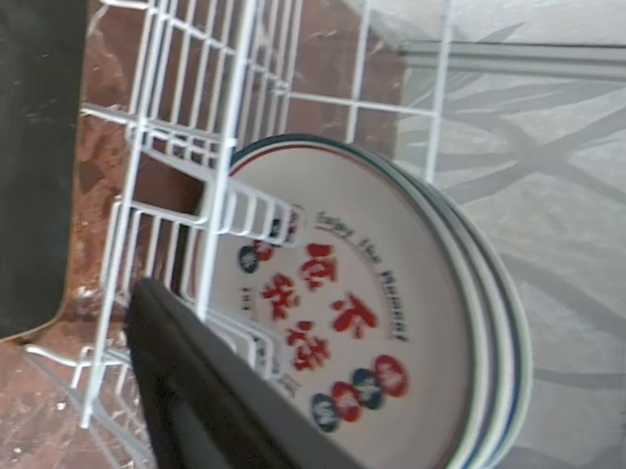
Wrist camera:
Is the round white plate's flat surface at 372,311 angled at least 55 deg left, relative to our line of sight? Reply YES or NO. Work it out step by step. Normal (right, down, forward): [-0.69, -0.13, -0.71]
Result: NO
